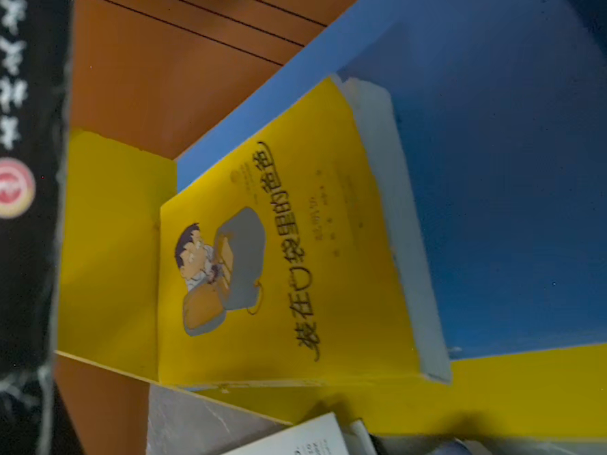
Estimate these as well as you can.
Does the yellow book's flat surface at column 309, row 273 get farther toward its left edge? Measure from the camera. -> yes
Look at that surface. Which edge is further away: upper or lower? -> the upper edge
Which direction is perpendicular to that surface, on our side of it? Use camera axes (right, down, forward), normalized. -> x=-0.75, y=-0.17, z=-0.64
